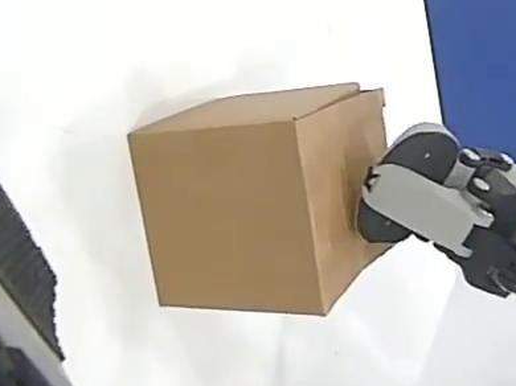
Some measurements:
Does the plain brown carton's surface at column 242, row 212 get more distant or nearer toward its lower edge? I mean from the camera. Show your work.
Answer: Normal (right, down, forward): x=-0.44, y=0.31, z=-0.84
Result: more distant
